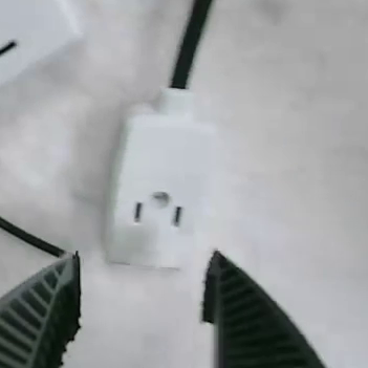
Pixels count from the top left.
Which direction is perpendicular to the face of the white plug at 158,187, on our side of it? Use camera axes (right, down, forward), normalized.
x=0.14, y=0.43, z=-0.89
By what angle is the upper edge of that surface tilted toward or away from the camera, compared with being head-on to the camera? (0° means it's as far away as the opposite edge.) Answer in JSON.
{"direction": "toward", "degrees": 26}
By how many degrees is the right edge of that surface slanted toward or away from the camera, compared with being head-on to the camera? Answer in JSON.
{"direction": "away", "degrees": 6}
